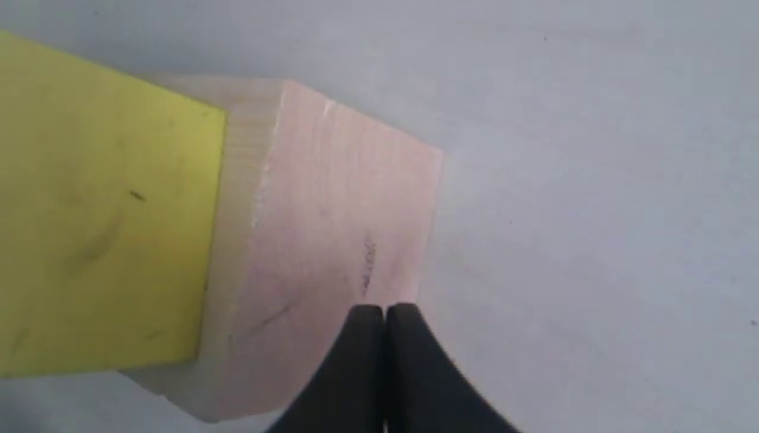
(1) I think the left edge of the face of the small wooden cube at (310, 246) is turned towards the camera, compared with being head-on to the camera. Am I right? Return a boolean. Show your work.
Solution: Normal (right, down, forward): (0.81, 0.08, -0.58)
Result: True
